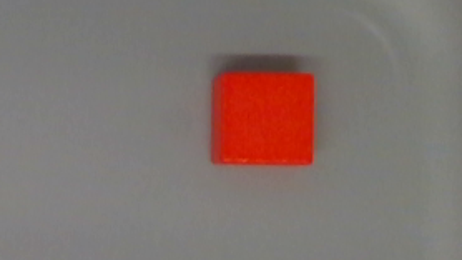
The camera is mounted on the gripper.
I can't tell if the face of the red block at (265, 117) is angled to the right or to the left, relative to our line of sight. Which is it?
to the right

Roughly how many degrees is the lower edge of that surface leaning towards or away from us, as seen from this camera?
6° towards us

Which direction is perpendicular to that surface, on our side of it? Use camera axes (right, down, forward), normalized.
[0.24, -0.09, -0.97]

